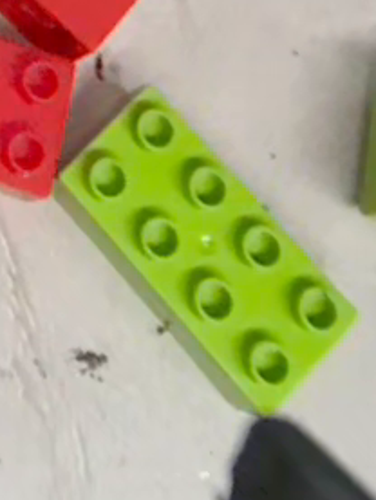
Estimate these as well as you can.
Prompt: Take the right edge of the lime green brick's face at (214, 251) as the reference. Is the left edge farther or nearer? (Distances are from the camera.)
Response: nearer

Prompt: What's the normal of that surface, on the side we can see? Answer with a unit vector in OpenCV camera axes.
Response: x=0.31, y=-0.01, z=-0.95

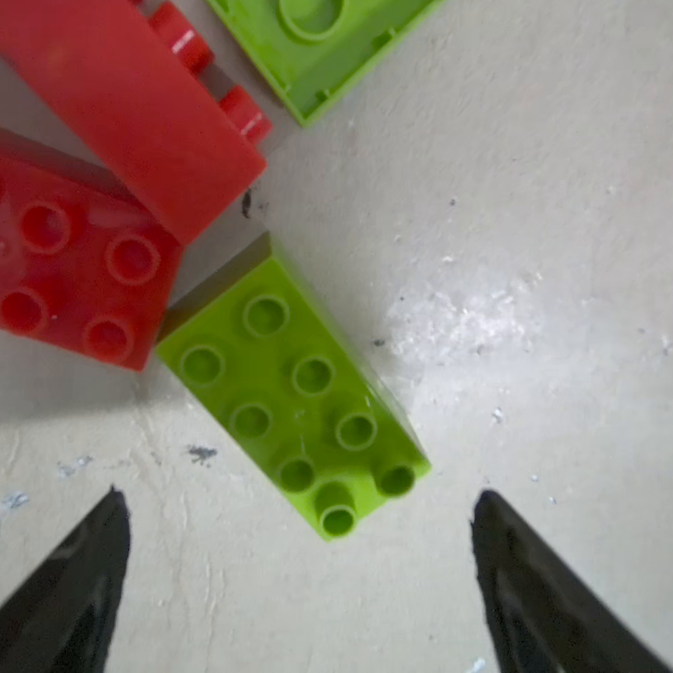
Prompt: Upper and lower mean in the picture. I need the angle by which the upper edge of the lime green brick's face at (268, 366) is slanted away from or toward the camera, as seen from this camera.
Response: 29 degrees toward

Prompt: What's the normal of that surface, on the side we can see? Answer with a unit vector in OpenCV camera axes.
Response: x=0.15, y=0.43, z=-0.89

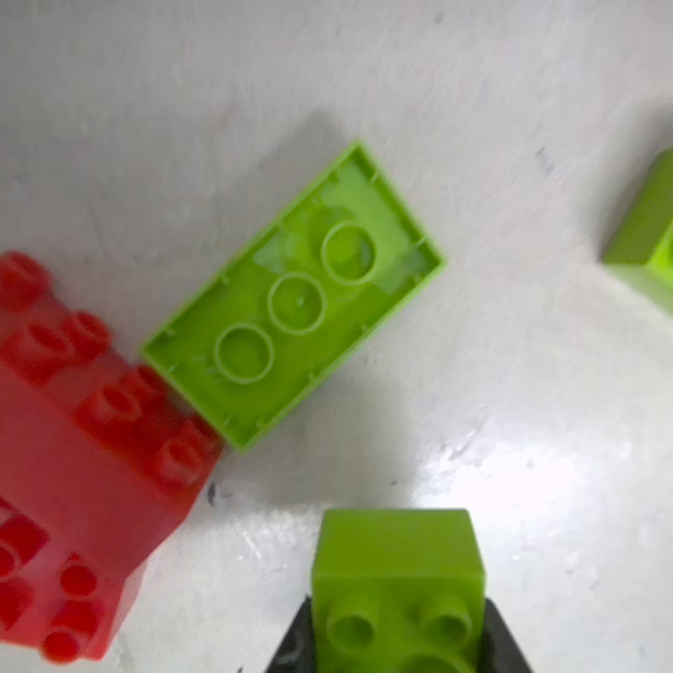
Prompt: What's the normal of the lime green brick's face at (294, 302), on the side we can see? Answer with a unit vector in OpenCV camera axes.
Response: x=0.07, y=0.14, z=-0.99

